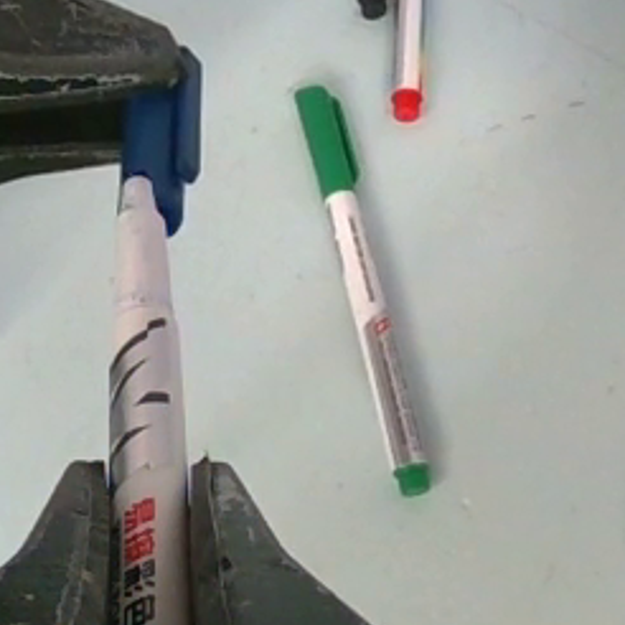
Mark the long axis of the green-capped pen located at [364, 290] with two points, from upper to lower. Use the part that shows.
[313, 84] and [415, 495]
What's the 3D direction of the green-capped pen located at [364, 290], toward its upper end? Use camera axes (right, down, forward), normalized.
[-0.20, -0.90, 0.39]
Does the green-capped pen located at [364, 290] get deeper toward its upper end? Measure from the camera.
Yes
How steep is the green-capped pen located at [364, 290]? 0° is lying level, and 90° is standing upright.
0°
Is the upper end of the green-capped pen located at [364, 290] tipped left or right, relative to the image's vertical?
Left
